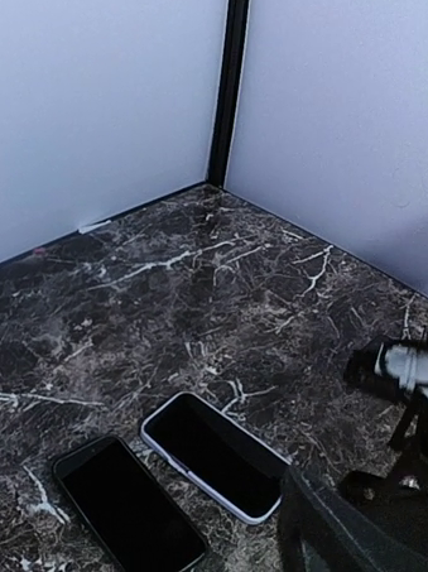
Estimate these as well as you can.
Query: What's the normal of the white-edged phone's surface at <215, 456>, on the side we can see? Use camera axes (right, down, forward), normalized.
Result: [0.15, -0.77, -0.62]
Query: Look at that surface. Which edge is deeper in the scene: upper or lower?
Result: upper
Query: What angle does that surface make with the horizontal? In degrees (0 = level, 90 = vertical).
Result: 2°
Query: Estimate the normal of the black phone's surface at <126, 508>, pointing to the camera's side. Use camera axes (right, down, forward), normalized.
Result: [0.19, -0.76, -0.63]
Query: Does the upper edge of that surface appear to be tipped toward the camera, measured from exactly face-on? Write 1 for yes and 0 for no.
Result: 0
